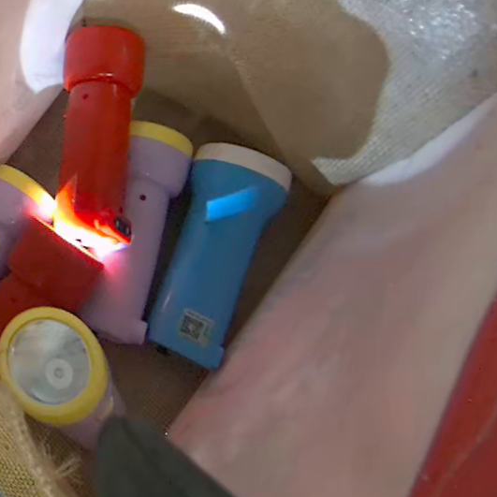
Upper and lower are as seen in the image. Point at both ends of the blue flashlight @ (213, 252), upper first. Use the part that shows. (249, 148) and (177, 356)
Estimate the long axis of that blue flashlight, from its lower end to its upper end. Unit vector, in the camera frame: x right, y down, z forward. [0.33, -0.92, 0.21]
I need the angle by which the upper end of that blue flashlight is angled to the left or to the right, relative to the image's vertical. Right by 19 degrees
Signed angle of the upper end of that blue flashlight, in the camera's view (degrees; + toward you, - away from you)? -11
